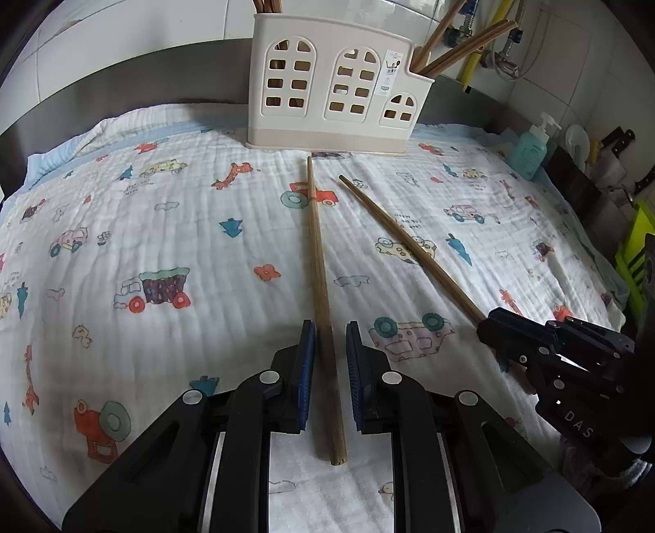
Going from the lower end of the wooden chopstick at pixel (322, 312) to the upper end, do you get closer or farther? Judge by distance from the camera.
Farther.

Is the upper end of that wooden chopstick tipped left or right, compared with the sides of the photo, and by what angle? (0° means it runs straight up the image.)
6° left.

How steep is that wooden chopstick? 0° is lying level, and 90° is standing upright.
1°.

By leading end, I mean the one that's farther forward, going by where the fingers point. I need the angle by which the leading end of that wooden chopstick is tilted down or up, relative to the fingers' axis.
40° up.

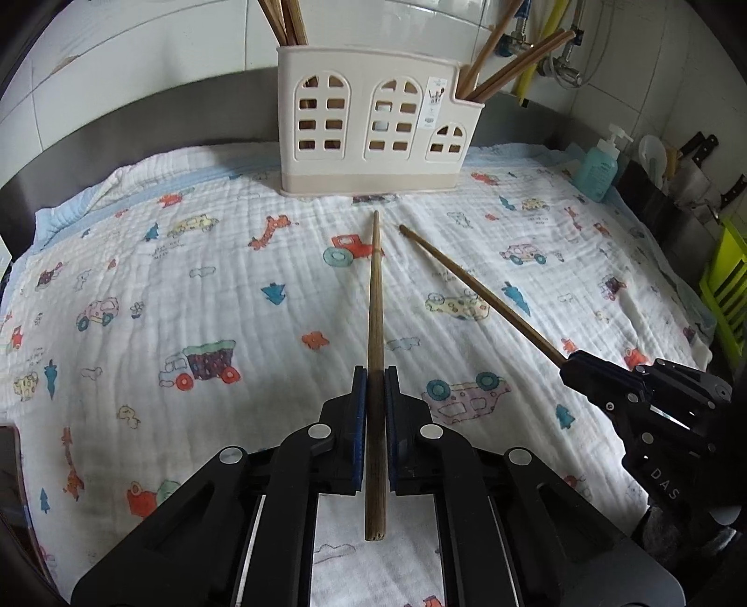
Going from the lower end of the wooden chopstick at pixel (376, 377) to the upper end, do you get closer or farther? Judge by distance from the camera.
Farther.

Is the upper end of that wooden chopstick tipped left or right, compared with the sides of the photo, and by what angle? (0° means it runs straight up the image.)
0°.

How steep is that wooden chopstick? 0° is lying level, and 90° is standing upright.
11°.

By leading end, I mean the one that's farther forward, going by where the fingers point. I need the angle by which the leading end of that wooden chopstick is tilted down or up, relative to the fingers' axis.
26° up.

